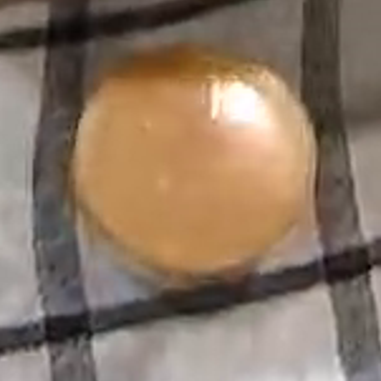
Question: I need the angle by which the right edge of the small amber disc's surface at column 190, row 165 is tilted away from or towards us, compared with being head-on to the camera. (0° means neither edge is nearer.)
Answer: Away from us by 4 degrees.

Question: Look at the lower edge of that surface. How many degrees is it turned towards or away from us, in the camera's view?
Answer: Towards us by 6 degrees.

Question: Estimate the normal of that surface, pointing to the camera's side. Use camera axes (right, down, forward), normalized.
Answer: (0.07, -0.09, -0.99)

